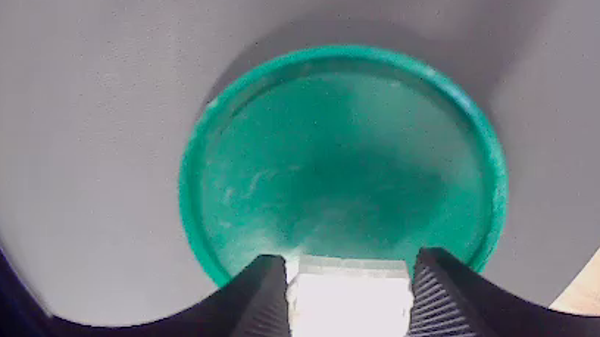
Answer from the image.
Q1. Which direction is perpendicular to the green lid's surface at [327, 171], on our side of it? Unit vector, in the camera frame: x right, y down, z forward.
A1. [-0.08, 0.25, -0.97]

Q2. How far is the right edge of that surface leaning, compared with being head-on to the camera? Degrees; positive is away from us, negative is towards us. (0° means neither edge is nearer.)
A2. -1

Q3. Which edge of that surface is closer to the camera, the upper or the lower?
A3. The upper edge

